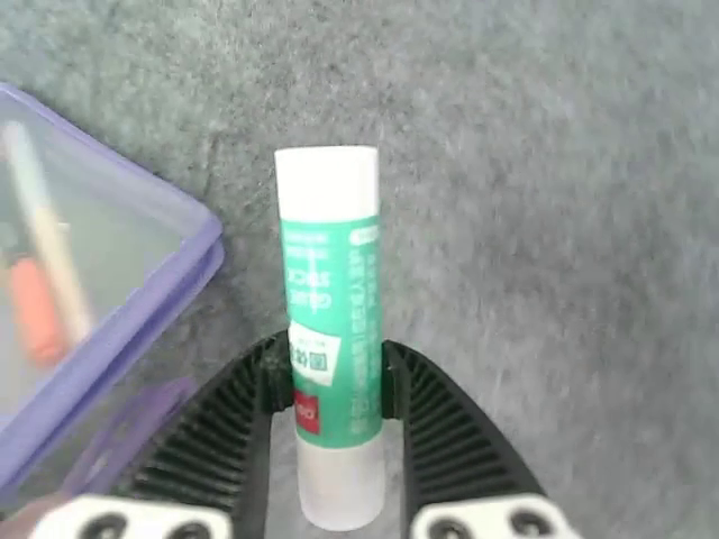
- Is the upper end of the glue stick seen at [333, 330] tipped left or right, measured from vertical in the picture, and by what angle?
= Left by 3 degrees
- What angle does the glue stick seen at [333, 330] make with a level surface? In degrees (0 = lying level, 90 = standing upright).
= 12 degrees
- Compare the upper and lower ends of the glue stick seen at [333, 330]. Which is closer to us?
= Upper
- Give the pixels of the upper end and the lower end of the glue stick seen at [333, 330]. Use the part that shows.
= [322, 147] and [345, 530]
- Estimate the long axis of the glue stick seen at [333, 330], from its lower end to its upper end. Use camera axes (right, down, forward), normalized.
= [-0.05, -0.97, -0.24]
